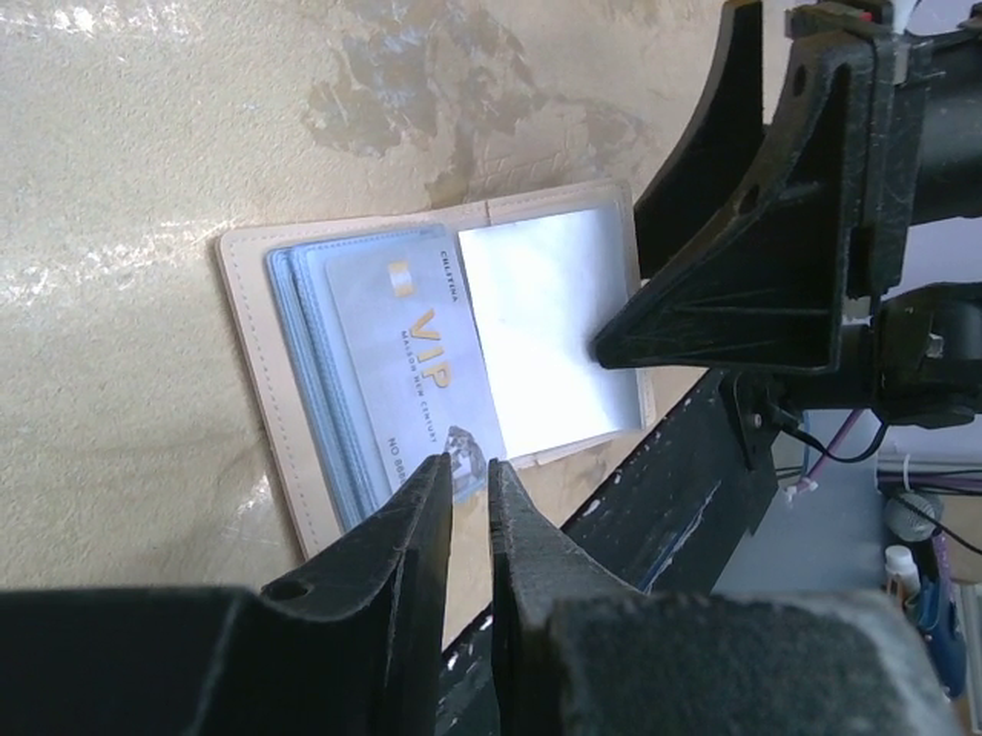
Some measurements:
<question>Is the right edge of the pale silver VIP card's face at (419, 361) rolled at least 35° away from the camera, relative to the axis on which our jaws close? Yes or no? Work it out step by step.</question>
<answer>Normal (right, down, forward): [0.72, -0.06, -0.69]
Line between the fingertips: [1.00, 0.00, 0.00]
Result: Yes</answer>
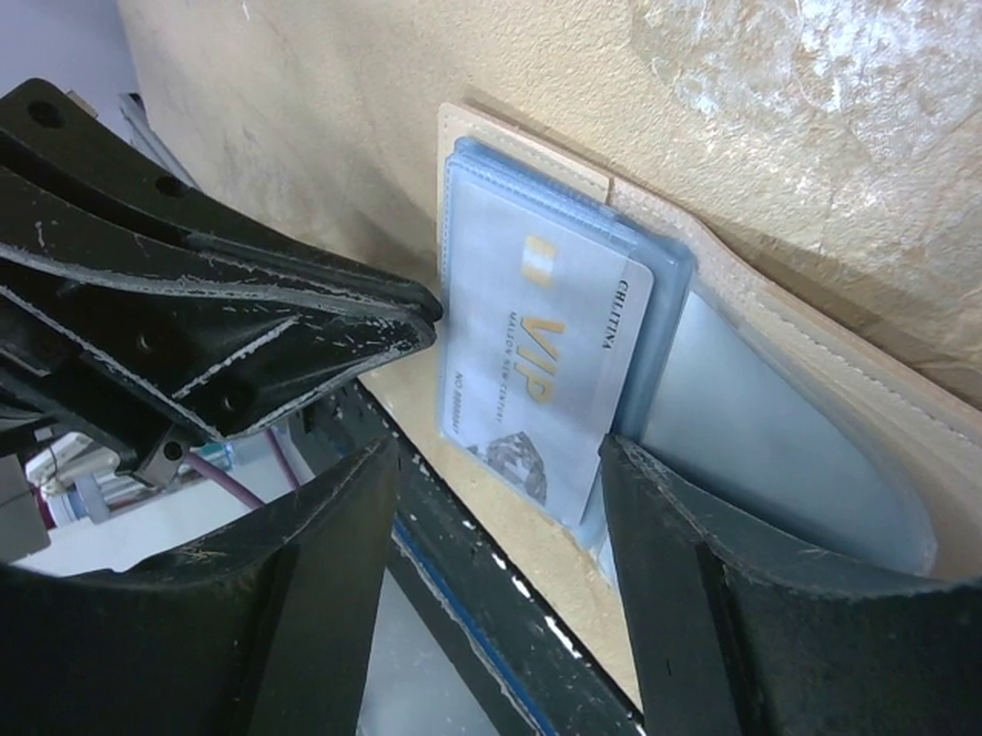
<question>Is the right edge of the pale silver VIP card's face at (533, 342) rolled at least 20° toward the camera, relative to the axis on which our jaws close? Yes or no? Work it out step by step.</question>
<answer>Normal (right, down, forward): [-0.72, 0.39, -0.58]
Line between the fingertips: [1.00, 0.00, -0.02]
Result: Yes</answer>
